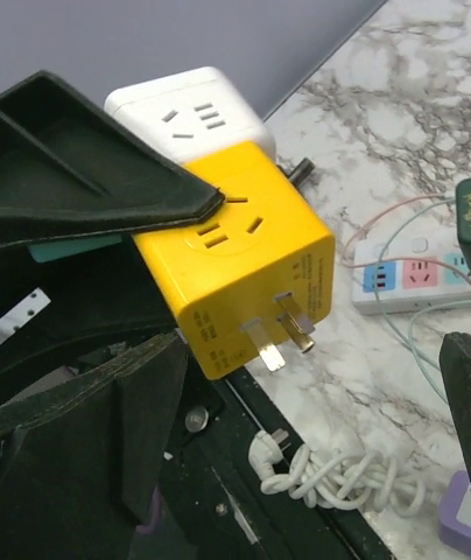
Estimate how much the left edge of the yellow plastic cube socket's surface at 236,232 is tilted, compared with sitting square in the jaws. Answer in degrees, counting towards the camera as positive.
3
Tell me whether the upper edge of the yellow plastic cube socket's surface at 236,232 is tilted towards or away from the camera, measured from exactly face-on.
away from the camera
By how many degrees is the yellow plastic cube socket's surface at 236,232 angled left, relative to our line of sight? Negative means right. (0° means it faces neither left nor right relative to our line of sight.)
9
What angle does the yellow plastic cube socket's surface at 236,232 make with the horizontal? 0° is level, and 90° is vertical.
26°
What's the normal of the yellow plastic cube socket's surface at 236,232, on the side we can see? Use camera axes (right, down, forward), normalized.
x=-0.12, y=-0.55, z=-0.83
